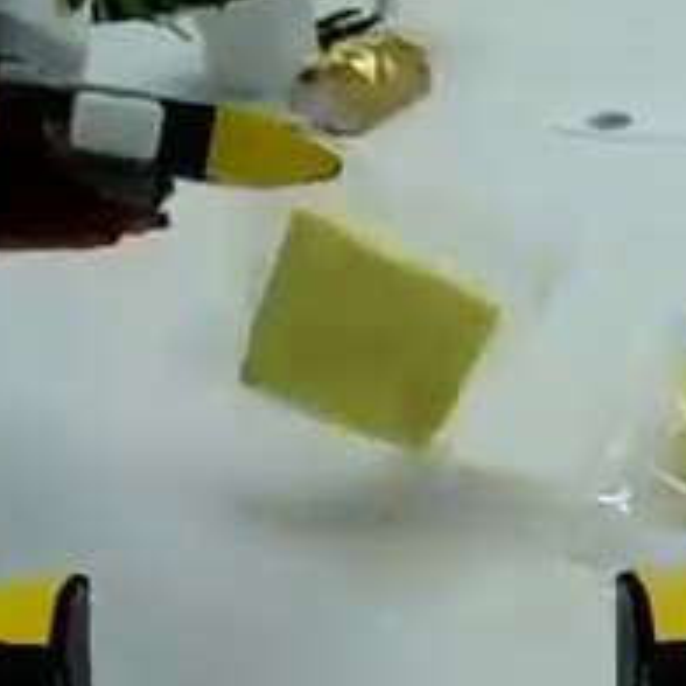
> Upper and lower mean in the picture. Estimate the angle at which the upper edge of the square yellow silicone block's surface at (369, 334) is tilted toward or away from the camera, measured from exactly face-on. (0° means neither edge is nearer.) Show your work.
Normal (right, down, forward): [0.00, 0.43, -0.90]
Result: toward by 25°
